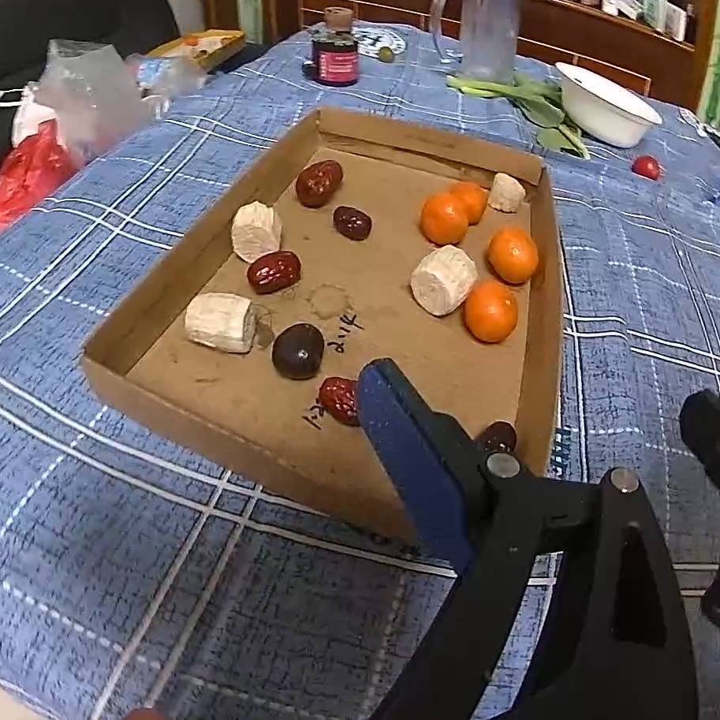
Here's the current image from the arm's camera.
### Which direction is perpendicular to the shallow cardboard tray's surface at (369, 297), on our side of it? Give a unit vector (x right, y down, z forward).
(0.16, -0.61, -0.78)

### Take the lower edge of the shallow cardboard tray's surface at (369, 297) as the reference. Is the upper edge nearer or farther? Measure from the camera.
farther

